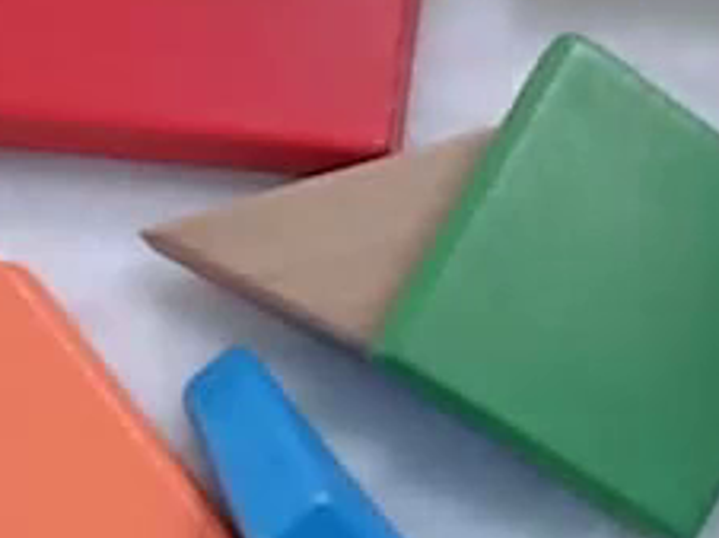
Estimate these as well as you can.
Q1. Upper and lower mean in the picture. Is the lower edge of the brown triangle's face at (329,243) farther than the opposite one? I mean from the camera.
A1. no

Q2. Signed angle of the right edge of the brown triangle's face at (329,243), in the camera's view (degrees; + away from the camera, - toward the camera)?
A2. -11

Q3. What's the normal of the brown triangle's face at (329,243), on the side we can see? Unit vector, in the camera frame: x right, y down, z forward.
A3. (-0.17, -0.32, -0.93)

